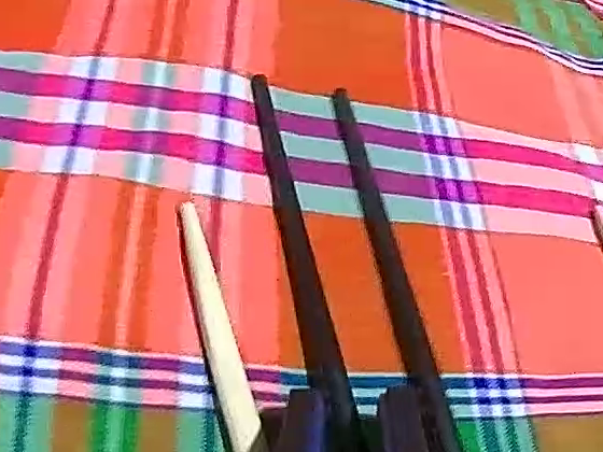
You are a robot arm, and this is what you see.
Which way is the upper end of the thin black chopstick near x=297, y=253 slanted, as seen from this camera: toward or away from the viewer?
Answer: away
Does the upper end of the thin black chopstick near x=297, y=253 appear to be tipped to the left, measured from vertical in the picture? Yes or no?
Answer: yes
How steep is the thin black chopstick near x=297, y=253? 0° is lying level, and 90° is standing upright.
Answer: 0 deg
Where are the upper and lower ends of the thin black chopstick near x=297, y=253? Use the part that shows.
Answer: x=256, y=75 and x=342, y=430
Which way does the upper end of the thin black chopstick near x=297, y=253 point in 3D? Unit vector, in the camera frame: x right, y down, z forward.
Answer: [-0.20, -0.81, 0.55]
